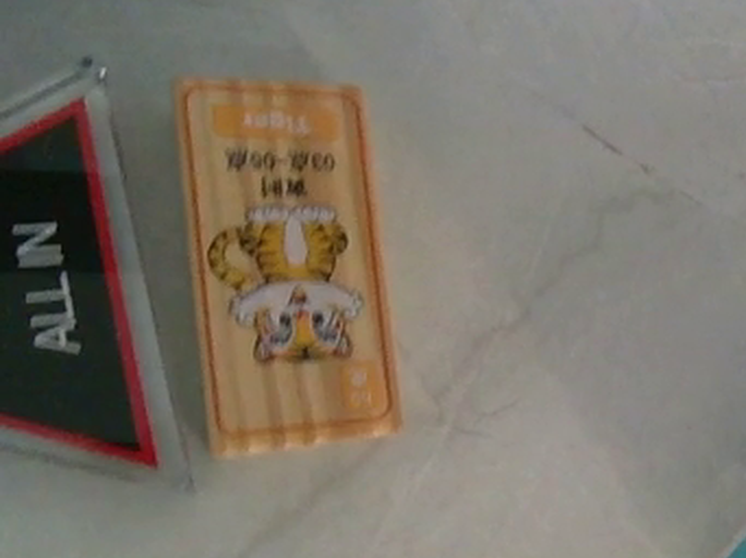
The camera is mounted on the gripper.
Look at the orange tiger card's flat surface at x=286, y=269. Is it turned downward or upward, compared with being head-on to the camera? Up.
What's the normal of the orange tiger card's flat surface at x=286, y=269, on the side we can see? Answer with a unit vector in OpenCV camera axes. x=0.19, y=-0.20, z=-0.96
